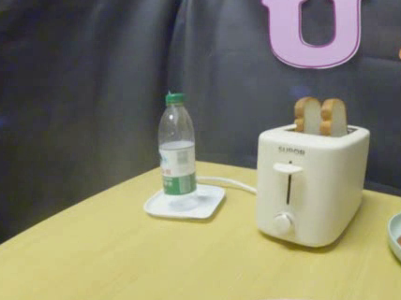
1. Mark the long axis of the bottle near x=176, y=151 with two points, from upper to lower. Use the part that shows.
x=173, y=92 and x=183, y=209
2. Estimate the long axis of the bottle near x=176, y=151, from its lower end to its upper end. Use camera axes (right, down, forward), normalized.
[-0.07, -0.98, -0.20]
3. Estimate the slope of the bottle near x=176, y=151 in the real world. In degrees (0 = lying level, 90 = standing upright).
88 deg
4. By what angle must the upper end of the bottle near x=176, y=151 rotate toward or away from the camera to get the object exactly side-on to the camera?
turn it 12 deg away from the camera
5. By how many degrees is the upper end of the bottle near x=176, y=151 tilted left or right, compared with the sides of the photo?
5 deg left
